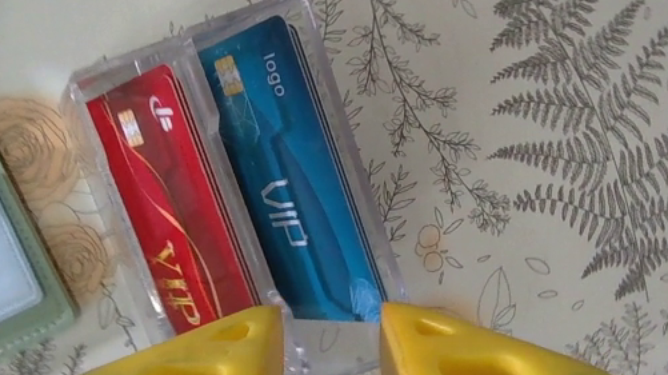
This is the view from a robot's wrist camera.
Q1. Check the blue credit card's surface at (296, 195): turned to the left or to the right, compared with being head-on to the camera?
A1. Left

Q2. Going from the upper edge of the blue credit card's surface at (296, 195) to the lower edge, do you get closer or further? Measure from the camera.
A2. Further

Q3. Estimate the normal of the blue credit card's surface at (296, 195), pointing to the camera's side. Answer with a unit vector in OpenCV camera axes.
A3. [-0.37, 0.35, -0.86]

